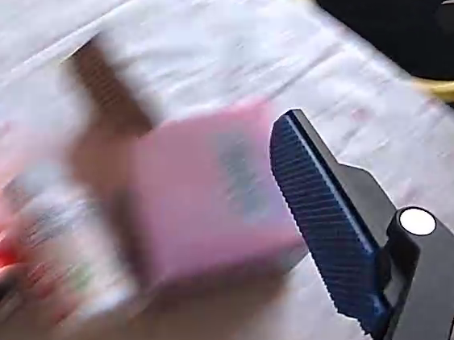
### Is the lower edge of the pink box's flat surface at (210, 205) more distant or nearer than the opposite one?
nearer

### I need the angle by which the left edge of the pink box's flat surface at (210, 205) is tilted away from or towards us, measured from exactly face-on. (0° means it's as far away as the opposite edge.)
towards by 7°

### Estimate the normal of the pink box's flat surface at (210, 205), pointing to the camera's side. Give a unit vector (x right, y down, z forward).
x=0.13, y=-0.46, z=-0.88

